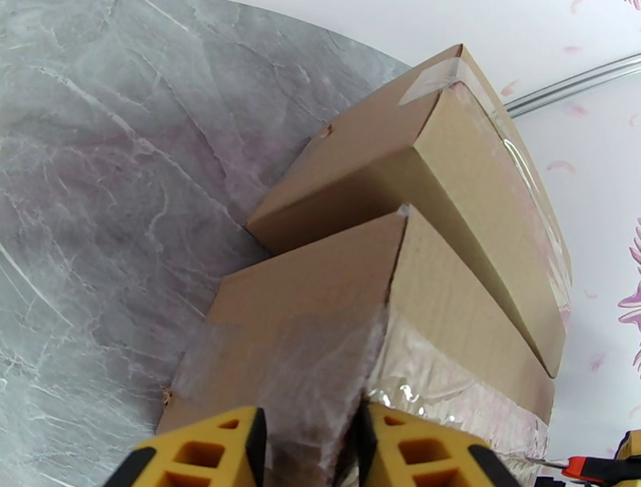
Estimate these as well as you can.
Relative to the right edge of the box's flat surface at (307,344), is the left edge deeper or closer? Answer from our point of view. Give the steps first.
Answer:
Normal (right, down, forward): (-0.71, -0.58, -0.40)
Result: deeper
